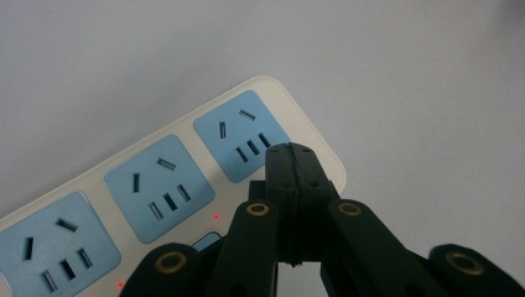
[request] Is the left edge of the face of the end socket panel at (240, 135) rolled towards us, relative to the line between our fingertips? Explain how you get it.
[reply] Normal (right, down, forward): x=0.19, y=-0.27, z=-0.94
Line between the fingertips: x=1.00, y=0.00, z=0.00
Result: Yes.
